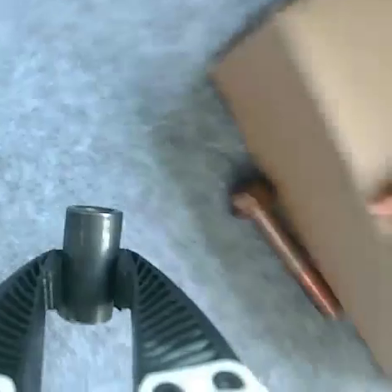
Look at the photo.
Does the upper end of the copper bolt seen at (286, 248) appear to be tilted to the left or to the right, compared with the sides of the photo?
left
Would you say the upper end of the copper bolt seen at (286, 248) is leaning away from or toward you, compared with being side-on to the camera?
toward
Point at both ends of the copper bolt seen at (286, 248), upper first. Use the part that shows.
(242, 187) and (337, 318)
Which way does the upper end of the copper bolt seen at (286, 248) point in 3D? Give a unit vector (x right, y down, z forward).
(-0.57, -0.76, -0.30)
